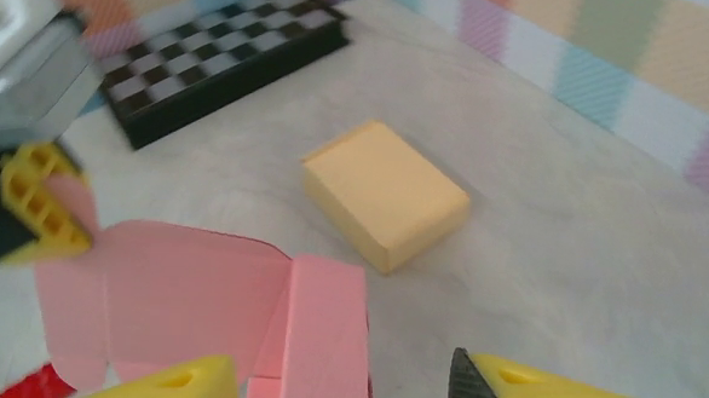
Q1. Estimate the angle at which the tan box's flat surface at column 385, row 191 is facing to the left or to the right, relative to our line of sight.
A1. Left by 3 degrees

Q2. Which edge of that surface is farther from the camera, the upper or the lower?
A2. Upper

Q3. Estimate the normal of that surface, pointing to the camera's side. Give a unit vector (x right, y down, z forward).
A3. [-0.09, -0.63, -0.77]

